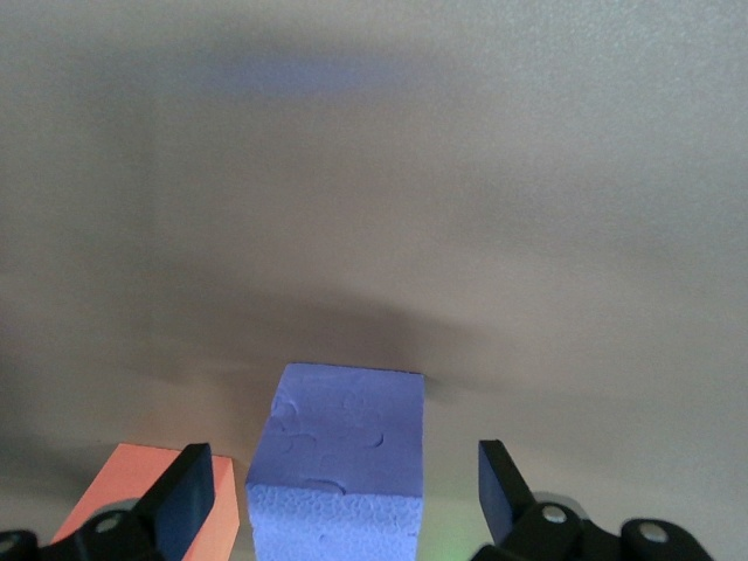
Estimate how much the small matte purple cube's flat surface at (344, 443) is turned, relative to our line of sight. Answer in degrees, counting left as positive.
0

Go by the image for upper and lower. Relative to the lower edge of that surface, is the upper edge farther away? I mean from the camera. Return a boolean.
true

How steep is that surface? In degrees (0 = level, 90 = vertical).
87 degrees

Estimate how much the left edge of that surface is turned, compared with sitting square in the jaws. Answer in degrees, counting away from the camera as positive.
-3

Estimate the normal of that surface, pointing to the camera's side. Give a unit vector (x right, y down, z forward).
[0.04, -0.89, -0.45]

